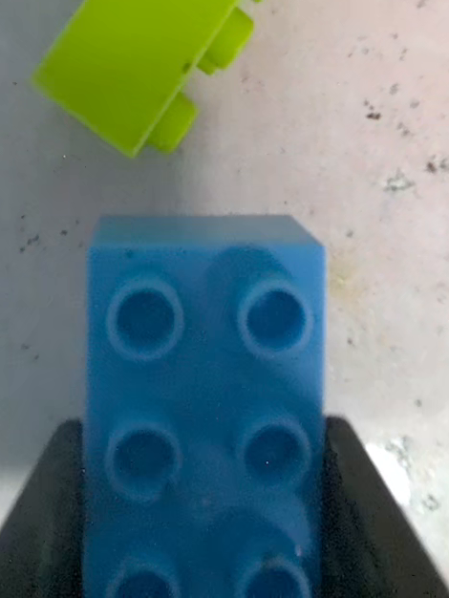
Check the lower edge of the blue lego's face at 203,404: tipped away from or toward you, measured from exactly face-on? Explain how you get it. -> Normal (right, down, forward): x=0.08, y=0.28, z=-0.96
Result: Away
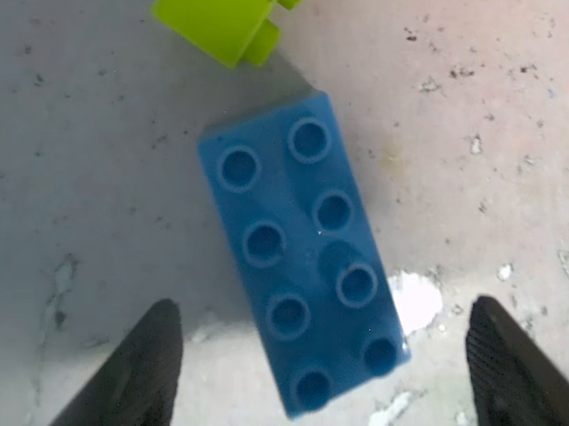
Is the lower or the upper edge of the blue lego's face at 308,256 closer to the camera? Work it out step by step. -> Normal (right, down, forward): x=0.11, y=0.26, z=-0.96
Result: Upper
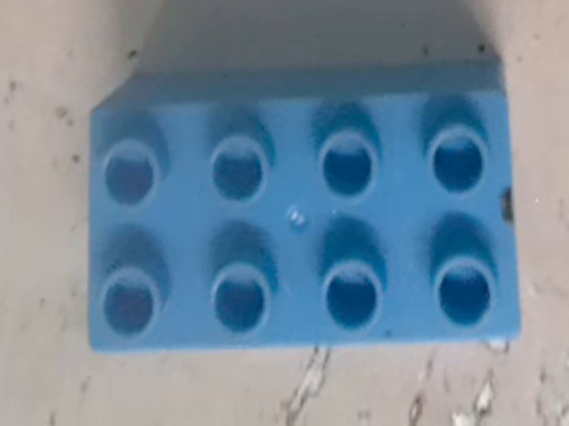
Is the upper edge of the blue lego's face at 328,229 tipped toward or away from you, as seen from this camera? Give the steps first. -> Normal (right, down, forward): x=-0.18, y=0.24, z=-0.95
Result: Toward
